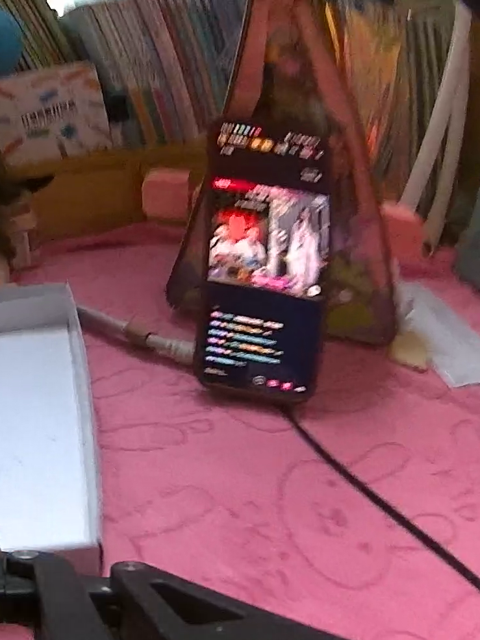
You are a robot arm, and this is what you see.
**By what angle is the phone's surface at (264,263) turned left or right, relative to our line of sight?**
6 degrees right

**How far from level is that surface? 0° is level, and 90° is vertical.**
60 degrees

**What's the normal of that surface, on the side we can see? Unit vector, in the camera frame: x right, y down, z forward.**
x=0.05, y=0.01, z=-1.00

